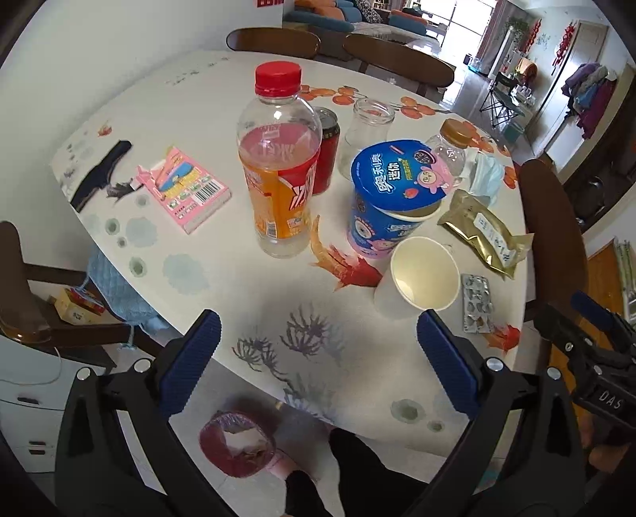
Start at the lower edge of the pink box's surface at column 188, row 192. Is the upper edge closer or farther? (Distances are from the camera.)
farther

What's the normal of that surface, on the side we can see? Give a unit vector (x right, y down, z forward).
x=0.10, y=-0.45, z=-0.89

